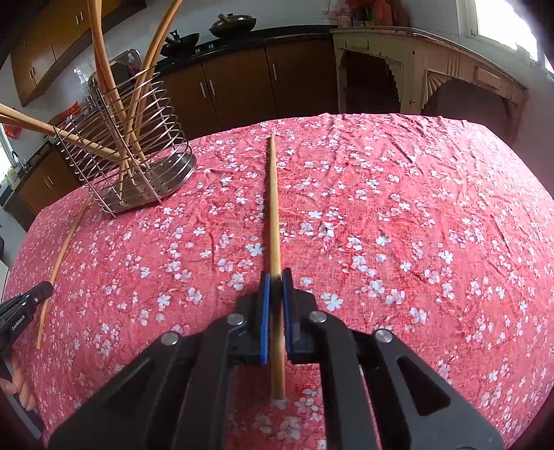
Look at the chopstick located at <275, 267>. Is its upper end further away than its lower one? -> yes
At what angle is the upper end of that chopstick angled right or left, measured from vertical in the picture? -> 1° left
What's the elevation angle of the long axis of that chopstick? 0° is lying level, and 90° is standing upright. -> 0°
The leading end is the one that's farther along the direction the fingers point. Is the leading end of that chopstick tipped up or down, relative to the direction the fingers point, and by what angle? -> 35° up
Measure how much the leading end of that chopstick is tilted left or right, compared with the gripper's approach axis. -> 2° left
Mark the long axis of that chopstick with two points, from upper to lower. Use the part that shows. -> <272, 133> and <278, 399>
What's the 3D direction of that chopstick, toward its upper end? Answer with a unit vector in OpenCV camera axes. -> (-0.03, -0.77, 0.64)
